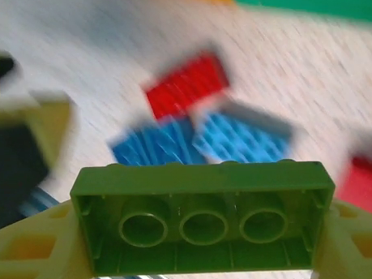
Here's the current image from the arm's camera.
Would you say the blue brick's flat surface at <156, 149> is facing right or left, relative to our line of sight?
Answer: Left.
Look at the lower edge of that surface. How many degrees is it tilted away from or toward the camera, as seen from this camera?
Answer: Away by 16 degrees.
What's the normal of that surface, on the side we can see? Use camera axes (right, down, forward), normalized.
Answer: (-0.46, 0.21, -0.86)
